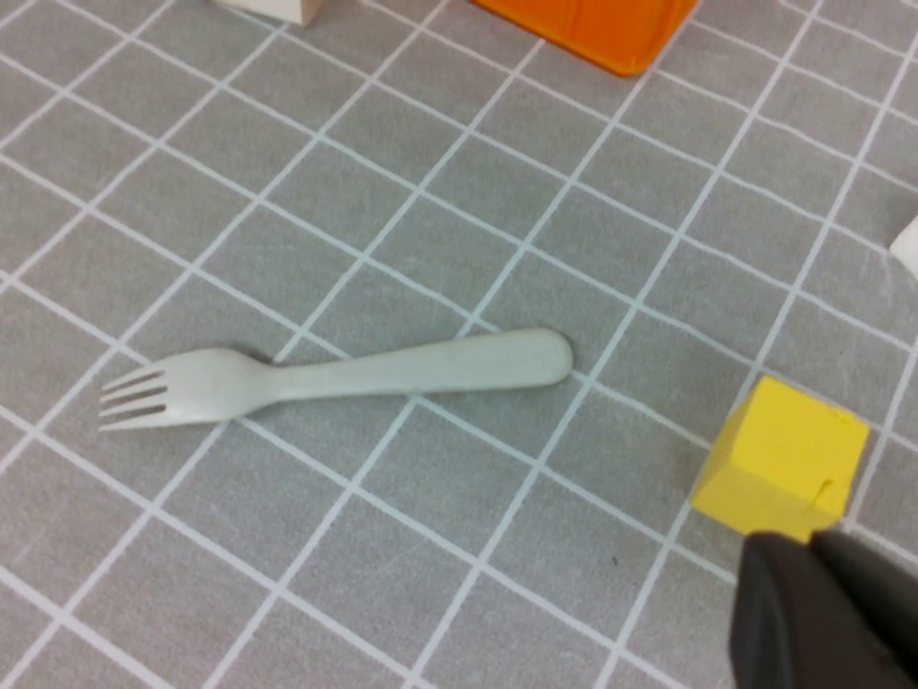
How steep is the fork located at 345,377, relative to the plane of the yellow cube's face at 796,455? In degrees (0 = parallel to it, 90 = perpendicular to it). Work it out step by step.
Ends: right 571,355; left 98,400
Axis, left to right (right, down, forward): (0.97, -0.09, 0.21)
Other normal: (0.11, -0.49, -0.86)
Result: 2°.
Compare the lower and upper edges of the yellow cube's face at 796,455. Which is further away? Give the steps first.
Normal (right, down, forward): (0.11, -0.49, -0.86)
Result: The upper edge.
